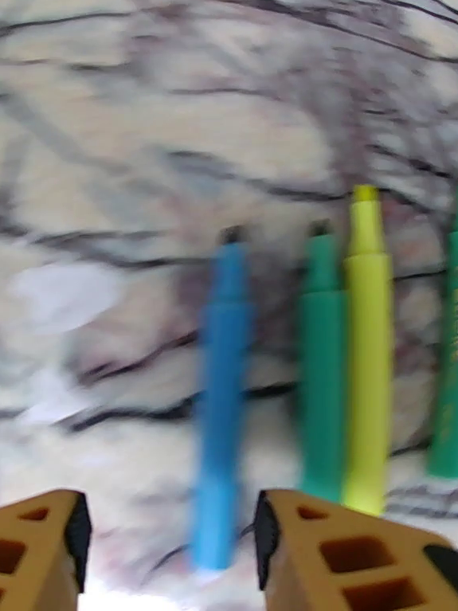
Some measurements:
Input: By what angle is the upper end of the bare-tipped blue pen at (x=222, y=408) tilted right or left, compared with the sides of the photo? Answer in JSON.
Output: {"direction": "right", "degrees": 4}
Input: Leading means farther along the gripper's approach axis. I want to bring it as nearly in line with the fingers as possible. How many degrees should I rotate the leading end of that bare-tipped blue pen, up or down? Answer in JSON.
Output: {"turn": "down", "degrees": 47}
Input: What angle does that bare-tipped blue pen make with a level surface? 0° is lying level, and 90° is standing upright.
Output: 1°
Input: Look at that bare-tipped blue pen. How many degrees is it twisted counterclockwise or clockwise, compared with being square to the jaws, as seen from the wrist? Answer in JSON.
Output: {"direction": "clockwise", "degrees": 5}
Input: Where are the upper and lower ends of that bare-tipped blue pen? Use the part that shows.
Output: (x=230, y=236) and (x=209, y=573)
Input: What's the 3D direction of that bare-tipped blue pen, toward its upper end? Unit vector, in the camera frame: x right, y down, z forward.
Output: x=0.04, y=-0.99, z=0.10
